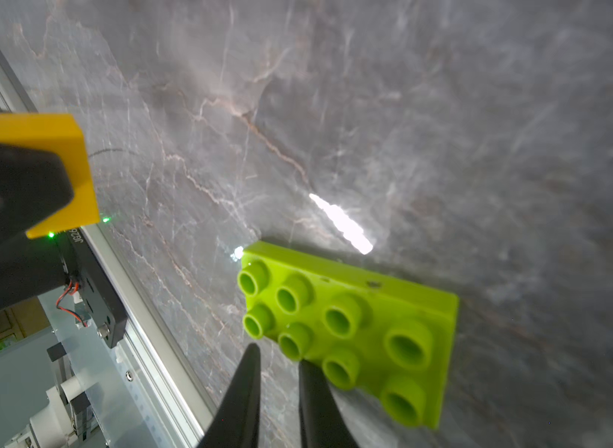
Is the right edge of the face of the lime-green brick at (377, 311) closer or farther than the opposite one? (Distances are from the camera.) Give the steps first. Normal (right, down, forward): x=-0.49, y=0.28, z=-0.82
Result: closer
